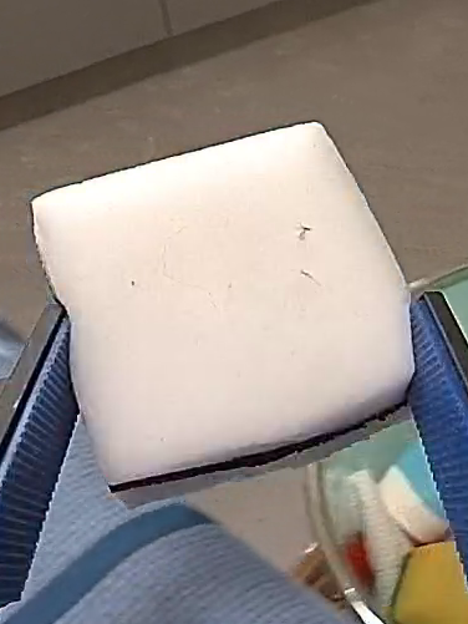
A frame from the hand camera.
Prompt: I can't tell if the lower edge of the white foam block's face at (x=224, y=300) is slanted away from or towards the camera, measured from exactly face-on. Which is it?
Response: towards the camera

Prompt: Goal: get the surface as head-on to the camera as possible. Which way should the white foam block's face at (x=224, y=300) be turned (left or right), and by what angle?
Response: turn it 2 degrees left

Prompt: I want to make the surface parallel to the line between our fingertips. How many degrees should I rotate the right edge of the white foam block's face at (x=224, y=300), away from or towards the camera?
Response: turn it 2 degrees towards the camera

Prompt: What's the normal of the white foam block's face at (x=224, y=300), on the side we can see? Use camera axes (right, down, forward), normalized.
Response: (0.04, -0.35, -0.93)

